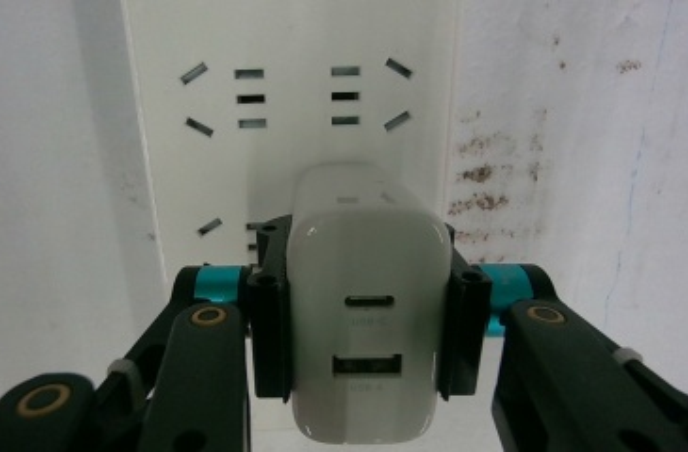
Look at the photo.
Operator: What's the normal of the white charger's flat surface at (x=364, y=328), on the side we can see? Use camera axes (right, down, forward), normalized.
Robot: [0.09, 0.29, -0.95]
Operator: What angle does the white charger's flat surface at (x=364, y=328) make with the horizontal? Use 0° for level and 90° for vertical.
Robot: 3°
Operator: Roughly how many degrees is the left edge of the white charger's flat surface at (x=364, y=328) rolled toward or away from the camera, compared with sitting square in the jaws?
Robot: 0°
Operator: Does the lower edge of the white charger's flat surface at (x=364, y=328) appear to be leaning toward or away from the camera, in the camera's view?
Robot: away from the camera
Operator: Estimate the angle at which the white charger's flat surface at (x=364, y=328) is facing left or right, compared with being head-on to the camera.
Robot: right by 9°
